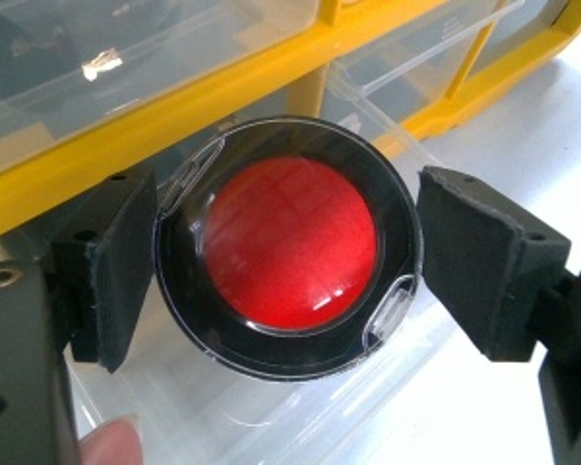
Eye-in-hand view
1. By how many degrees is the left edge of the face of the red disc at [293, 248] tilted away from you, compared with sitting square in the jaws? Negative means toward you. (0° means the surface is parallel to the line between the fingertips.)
-1
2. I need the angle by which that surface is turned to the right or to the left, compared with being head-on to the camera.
right by 6 deg
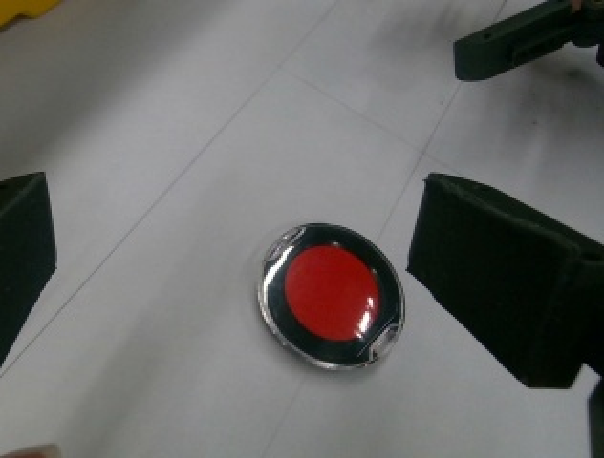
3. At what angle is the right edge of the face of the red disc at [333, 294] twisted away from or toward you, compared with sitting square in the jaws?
away by 7 deg
